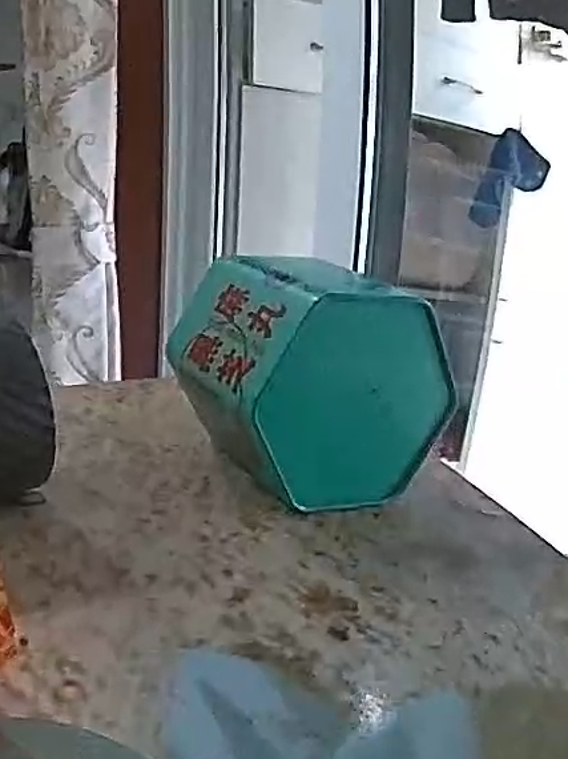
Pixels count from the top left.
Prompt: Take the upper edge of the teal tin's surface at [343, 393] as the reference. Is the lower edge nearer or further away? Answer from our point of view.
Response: Further away

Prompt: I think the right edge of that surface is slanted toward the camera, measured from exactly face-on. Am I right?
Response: No

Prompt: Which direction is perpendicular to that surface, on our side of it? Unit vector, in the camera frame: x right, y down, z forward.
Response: x=0.51, y=0.27, z=-0.81

